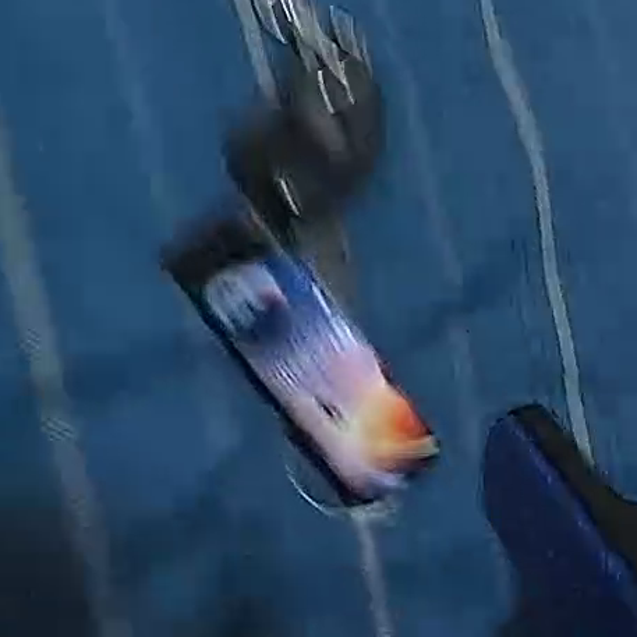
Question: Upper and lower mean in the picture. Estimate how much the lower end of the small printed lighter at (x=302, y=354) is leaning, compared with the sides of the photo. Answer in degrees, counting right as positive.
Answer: 39

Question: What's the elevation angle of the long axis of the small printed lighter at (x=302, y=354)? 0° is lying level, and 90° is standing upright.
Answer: 0°.

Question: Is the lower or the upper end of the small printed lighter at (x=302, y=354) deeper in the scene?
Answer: Lower.

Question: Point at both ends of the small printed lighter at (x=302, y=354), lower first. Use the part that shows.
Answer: (x=405, y=483) and (x=199, y=225)

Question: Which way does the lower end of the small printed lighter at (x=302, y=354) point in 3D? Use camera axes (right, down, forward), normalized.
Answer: x=0.60, y=0.76, z=0.26

